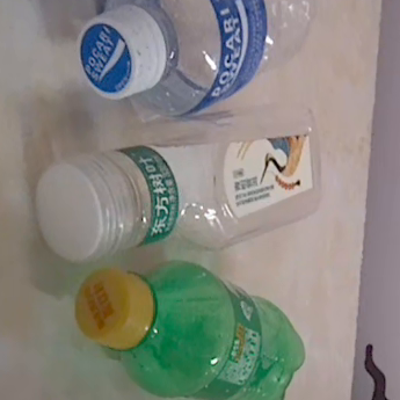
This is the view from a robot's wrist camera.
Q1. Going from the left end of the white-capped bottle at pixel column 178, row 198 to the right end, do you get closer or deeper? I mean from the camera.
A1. Deeper.

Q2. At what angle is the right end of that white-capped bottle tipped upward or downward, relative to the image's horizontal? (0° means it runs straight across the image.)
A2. Upward by 8 deg.

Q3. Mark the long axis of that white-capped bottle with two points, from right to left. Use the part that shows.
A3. column 318, row 177 and column 36, row 218

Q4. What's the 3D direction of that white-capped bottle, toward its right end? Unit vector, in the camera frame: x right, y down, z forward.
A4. x=0.74, y=-0.10, z=0.67

